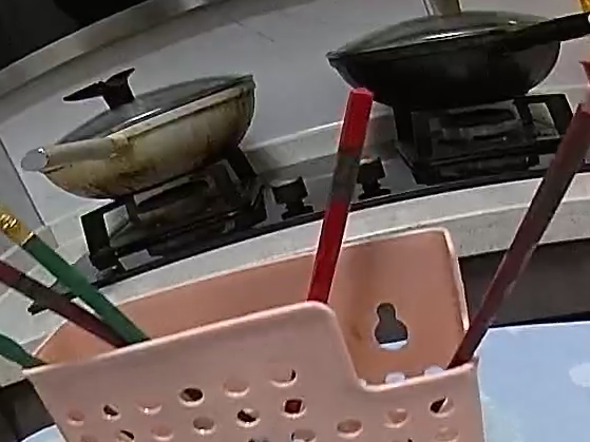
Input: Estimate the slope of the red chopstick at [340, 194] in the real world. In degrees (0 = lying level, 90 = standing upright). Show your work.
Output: Ends: upper [362, 88]; lower [316, 302]
Axis, lower to upper (right, down, forward): x=0.17, y=-0.92, z=-0.34
Up: x=-0.29, y=-0.93, z=-0.22
Result: 63 deg
